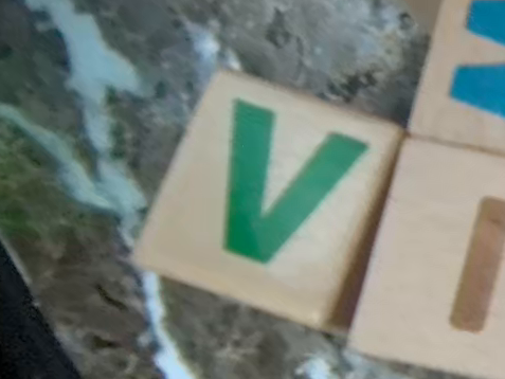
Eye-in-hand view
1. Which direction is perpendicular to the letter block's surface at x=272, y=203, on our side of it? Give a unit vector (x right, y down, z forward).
(-0.61, -0.28, -0.75)
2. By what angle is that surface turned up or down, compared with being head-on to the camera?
up by 19°
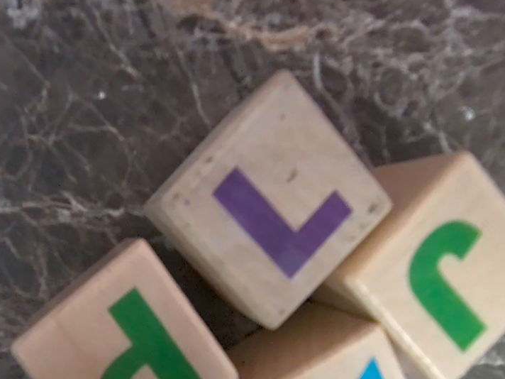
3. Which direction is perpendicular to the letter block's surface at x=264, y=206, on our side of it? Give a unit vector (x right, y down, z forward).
(0.30, -0.07, -0.95)
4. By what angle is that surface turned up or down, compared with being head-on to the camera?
up by 2°
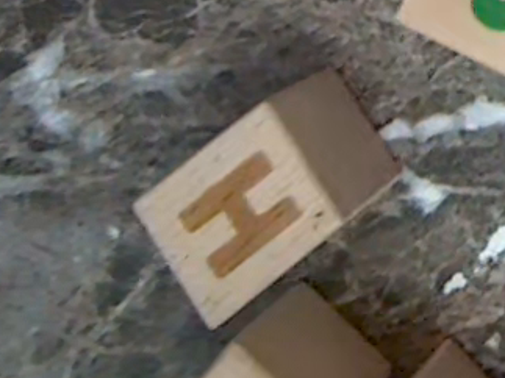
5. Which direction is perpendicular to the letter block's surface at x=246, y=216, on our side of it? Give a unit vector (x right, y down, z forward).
(-0.45, 0.24, -0.86)
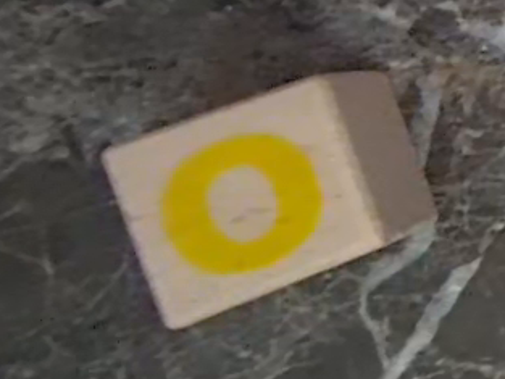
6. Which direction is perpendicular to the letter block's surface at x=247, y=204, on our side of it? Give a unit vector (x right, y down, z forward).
(-0.36, 0.09, -0.93)
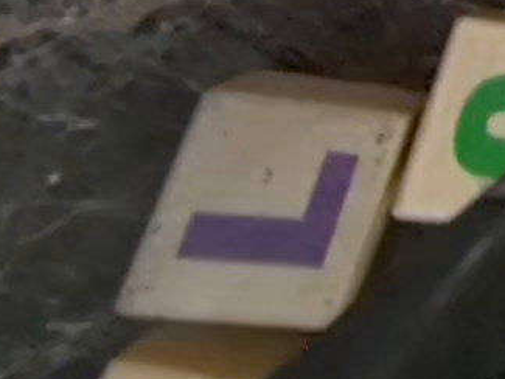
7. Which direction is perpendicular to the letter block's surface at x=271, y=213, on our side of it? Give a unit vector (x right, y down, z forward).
(-0.22, 0.13, -0.97)
